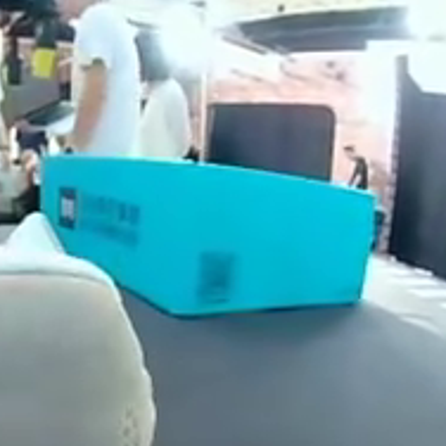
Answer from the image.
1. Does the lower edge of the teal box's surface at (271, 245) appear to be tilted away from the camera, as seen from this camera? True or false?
True.
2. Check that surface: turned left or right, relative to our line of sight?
Right.
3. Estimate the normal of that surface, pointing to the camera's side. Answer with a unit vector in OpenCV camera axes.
(0.64, 0.16, -0.75)
